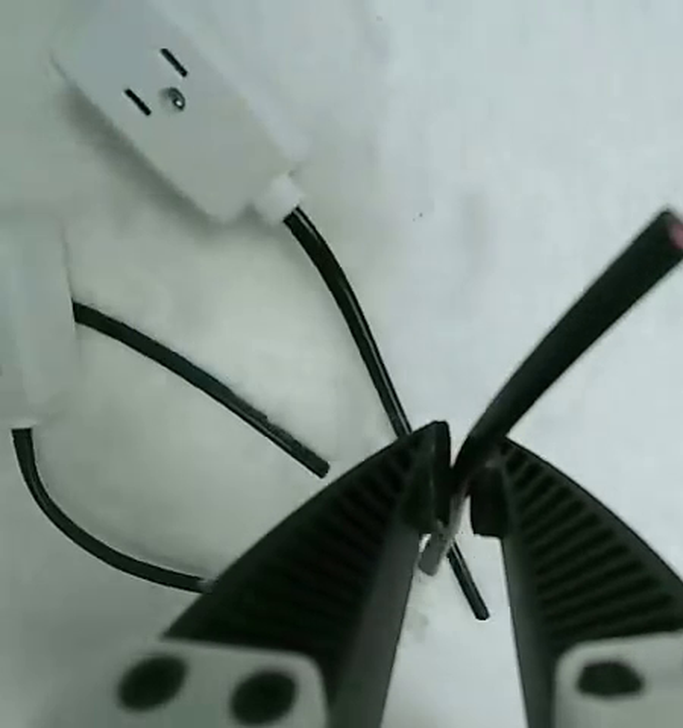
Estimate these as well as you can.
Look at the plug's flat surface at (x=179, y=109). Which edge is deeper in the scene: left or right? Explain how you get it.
Normal (right, down, forward): (-0.19, 0.36, -0.91)
Result: the left edge
